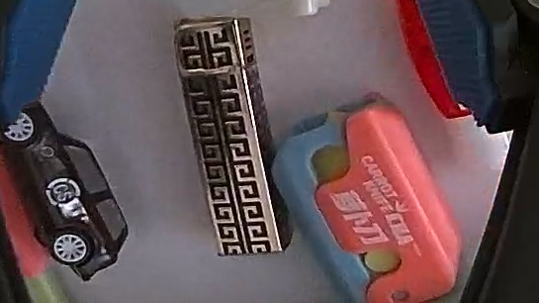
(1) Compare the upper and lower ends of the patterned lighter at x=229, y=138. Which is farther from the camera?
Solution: lower
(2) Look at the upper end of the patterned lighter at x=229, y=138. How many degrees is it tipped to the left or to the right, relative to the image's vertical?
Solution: left by 11 deg
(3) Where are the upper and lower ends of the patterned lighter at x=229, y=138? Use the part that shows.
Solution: x=207, y=17 and x=253, y=256
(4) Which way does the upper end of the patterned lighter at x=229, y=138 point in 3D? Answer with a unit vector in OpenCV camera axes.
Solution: x=-0.17, y=-0.94, z=-0.28
